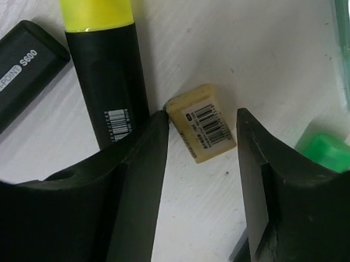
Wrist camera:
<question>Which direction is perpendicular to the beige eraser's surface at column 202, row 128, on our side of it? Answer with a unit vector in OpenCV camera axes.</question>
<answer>(0.03, 0.50, -0.87)</answer>
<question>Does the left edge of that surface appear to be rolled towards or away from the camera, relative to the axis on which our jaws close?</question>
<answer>Towards the camera.</answer>
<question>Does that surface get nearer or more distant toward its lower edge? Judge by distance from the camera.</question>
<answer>More distant.</answer>
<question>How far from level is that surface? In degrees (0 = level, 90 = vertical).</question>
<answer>1°.</answer>
